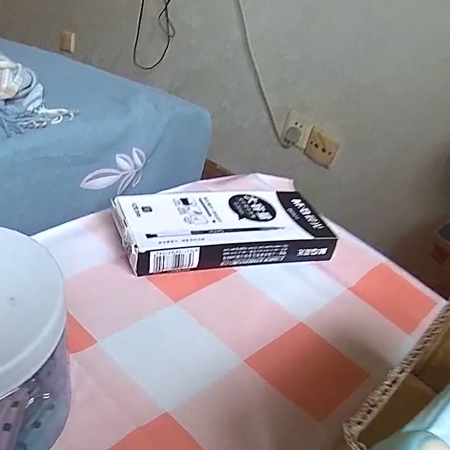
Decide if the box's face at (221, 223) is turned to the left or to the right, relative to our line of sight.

Right

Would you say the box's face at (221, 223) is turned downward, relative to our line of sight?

No

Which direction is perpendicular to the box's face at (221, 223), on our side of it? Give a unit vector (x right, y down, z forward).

(0.21, -0.81, -0.55)

